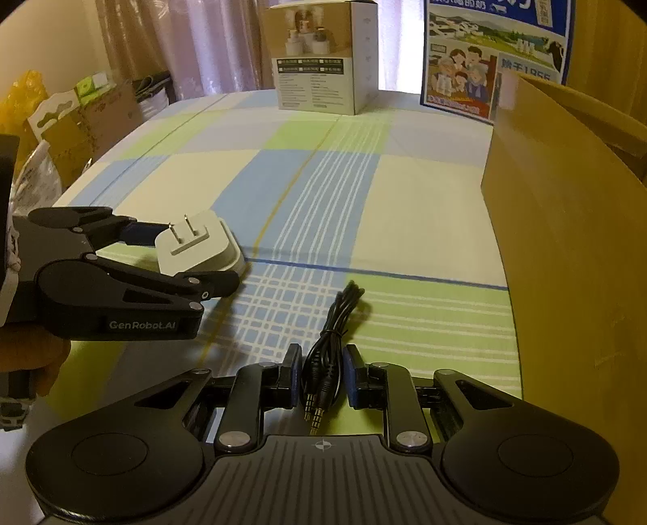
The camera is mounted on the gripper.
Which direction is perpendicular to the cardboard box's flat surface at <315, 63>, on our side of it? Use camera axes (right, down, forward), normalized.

x=-0.42, y=0.69, z=-0.59

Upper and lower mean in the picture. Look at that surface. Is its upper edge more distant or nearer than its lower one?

Nearer.

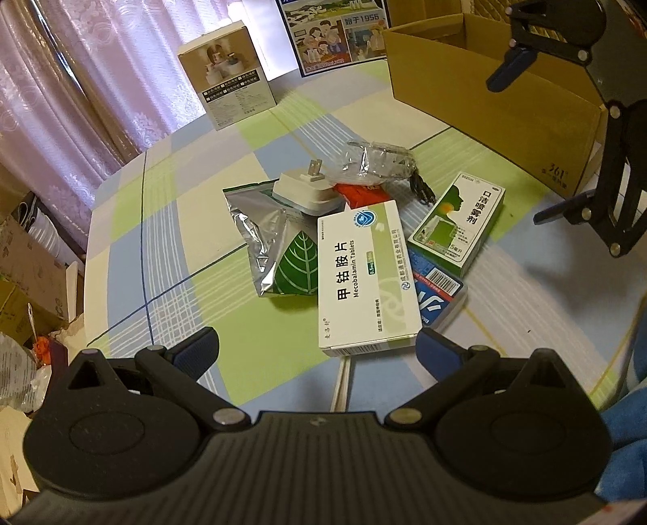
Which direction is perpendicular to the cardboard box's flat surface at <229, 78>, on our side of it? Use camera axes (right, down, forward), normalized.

x=0.30, y=0.75, z=-0.59

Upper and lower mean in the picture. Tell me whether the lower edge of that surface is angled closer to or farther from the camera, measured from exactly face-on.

Farther.

